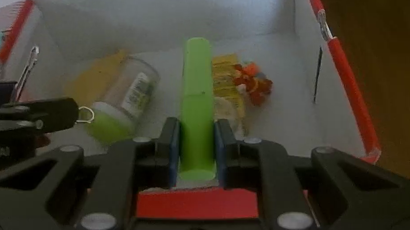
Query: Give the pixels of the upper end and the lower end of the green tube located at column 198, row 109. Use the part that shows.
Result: column 198, row 38 and column 198, row 180
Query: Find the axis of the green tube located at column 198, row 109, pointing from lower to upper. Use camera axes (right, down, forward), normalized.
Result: [-0.02, -0.79, 0.62]
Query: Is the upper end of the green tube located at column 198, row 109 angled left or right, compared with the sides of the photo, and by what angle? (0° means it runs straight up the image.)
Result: 0°.
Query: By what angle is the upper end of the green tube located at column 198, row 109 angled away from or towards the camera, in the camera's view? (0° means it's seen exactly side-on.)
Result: Away by 41°.
